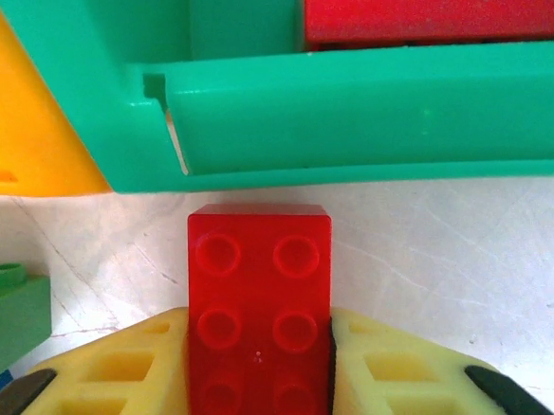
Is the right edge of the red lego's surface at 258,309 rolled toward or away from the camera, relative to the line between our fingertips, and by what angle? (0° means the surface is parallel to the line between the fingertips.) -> 2° toward the camera
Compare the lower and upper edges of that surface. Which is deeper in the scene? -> The lower edge
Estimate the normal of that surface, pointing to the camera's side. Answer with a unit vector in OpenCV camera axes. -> [0.01, 0.11, -0.99]
